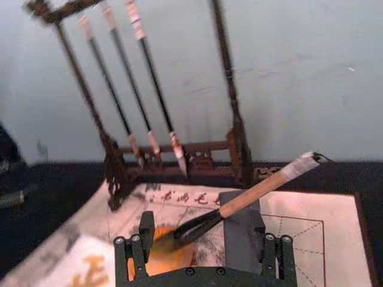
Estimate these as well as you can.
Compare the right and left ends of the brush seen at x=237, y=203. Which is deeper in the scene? The left end
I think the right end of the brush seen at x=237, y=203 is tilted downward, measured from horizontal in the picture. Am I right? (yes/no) No
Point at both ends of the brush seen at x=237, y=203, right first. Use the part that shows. x=322, y=152 and x=154, y=252
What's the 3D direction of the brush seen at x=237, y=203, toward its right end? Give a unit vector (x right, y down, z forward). x=0.68, y=-0.58, z=-0.45
